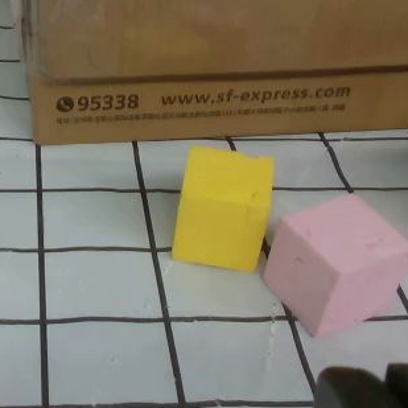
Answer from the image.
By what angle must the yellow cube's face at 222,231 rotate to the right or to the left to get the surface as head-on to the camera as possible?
turn it 7 deg to the right

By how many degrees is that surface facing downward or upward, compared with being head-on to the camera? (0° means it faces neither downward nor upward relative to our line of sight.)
39 deg downward

